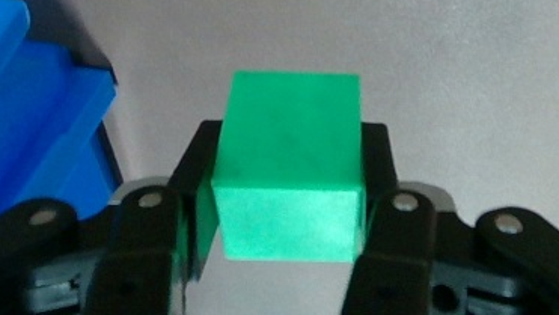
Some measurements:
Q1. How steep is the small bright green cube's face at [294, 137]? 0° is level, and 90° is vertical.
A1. 87 deg.

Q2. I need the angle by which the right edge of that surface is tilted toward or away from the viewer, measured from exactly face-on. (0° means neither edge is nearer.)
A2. Toward by 4 deg.

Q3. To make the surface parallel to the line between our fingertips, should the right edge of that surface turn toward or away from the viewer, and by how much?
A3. 0 deg.

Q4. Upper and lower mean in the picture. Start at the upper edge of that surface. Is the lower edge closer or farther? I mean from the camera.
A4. Closer.

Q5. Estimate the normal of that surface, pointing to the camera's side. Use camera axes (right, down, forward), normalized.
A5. x=-0.07, y=-0.63, z=-0.78

